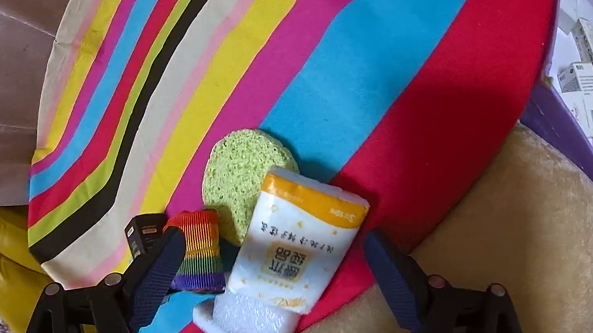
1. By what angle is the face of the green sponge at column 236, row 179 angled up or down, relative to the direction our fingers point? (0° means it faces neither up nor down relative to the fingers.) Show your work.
Normal (right, down, forward): (-0.48, -0.03, -0.88)
Fingers: (-0.09, -0.28, 0.96)
Result: up by 18 degrees
